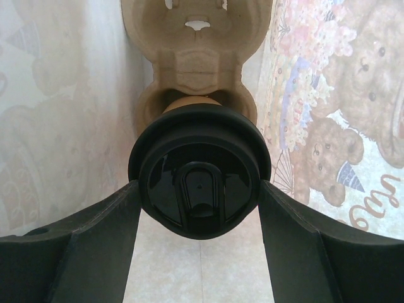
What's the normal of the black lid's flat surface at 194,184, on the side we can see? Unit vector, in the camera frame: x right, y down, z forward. [0.01, 0.43, -0.90]
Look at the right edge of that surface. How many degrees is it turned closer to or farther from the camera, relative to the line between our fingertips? farther from the camera by 1 degree
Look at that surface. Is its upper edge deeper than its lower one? no
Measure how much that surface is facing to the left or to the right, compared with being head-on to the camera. to the left by 1 degree
